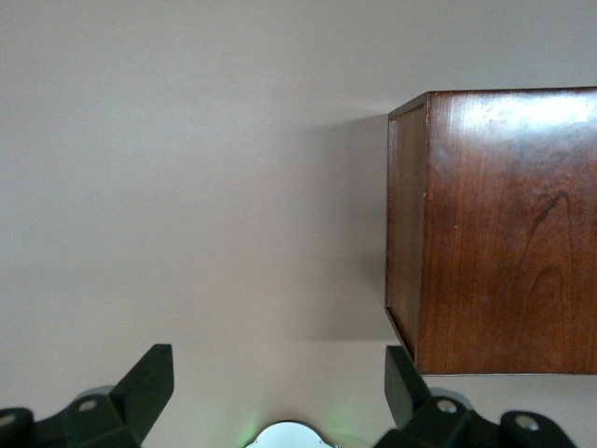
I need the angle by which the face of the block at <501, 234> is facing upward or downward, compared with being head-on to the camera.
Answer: Downward by 13°
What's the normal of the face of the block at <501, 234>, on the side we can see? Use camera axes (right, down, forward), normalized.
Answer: [-0.04, 0.17, -0.98]
